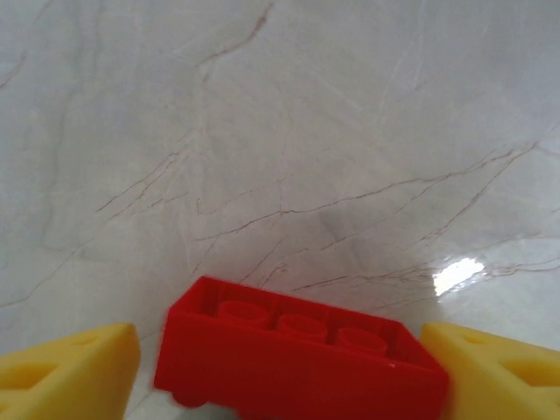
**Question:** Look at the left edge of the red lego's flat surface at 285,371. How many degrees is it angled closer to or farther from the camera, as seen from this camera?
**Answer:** farther from the camera by 1°

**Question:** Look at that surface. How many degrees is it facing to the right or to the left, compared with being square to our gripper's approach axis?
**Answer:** to the left by 3°

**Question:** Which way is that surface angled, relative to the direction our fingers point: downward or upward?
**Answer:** upward

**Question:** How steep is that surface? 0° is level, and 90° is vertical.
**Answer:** 4°

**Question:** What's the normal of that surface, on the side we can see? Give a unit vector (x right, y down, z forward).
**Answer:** (-0.03, -0.01, -1.00)

